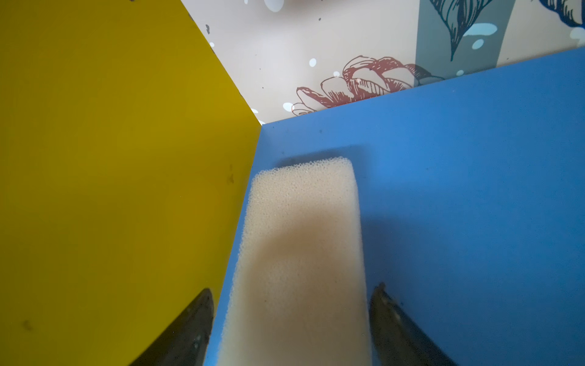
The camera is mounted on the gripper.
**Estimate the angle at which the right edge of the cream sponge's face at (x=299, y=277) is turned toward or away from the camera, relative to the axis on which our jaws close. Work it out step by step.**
Normal (right, down, forward): x=-0.36, y=-0.49, z=-0.79
Line between the fingertips: x=1.00, y=0.00, z=0.01
Result: 22 deg toward the camera

